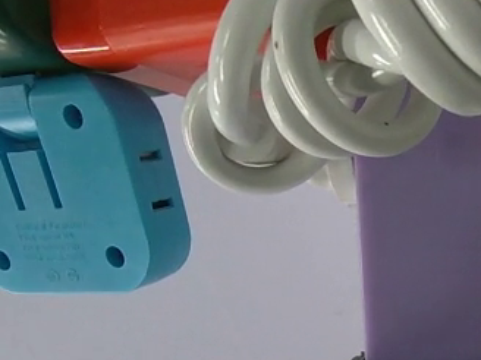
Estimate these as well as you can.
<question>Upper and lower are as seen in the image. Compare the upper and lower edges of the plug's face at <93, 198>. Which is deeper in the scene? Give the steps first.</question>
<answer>Normal (right, down, forward): x=-0.54, y=0.19, z=-0.82
Result: Lower.</answer>
